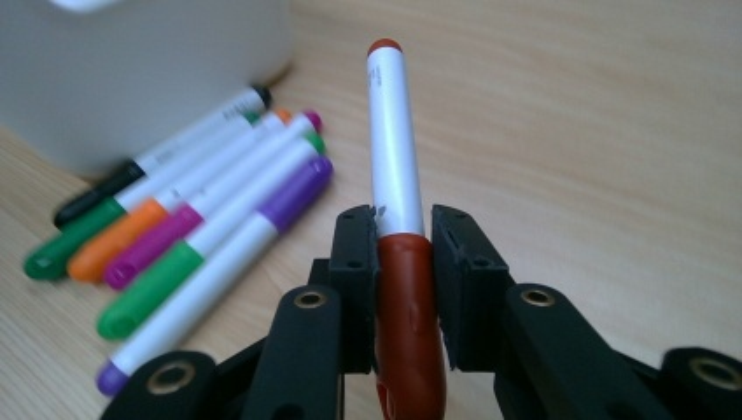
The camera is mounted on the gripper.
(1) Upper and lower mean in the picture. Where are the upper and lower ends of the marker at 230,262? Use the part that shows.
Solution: 330,162 and 101,392
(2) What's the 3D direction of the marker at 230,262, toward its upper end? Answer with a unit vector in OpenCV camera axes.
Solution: (0.57, -0.68, 0.45)
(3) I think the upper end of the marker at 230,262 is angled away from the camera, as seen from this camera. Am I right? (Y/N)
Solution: Y
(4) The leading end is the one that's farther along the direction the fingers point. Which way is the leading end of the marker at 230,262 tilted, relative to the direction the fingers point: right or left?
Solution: Right.
